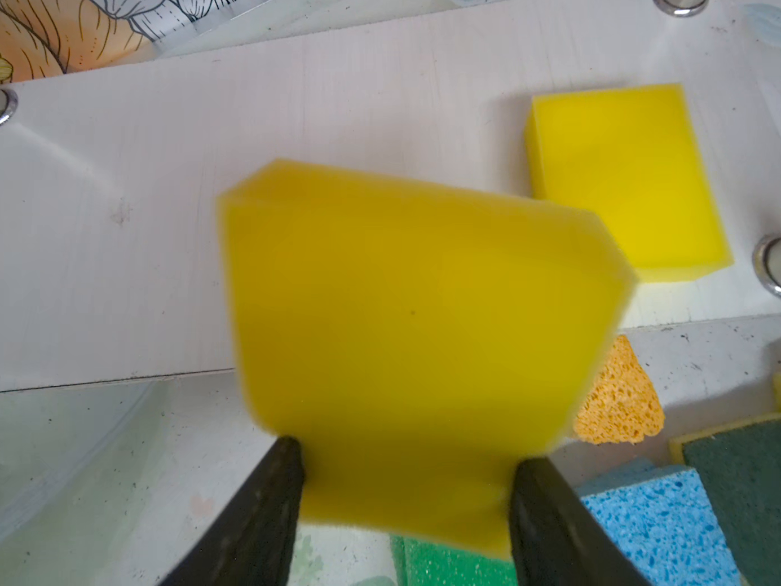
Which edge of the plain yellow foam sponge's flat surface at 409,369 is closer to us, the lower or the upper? The upper edge.
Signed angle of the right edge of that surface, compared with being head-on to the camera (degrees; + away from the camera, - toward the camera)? -8
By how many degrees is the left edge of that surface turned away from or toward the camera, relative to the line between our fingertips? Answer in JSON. {"direction": "away", "degrees": 7}
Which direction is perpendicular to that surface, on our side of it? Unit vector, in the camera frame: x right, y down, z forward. [-0.14, 0.53, -0.83]
